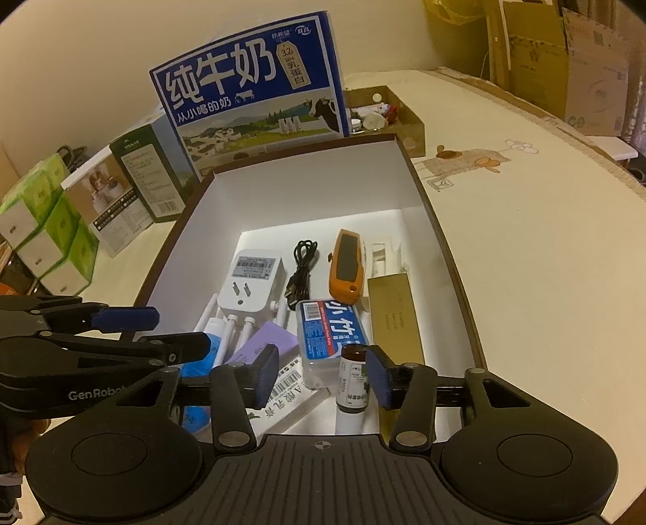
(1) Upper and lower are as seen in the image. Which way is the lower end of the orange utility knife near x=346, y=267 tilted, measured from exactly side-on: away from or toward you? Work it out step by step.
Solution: Ends: lower x=345, y=305; upper x=347, y=229
Axis, upper to lower (right, down, forward): x=-0.08, y=0.53, z=-0.84
Result: toward me
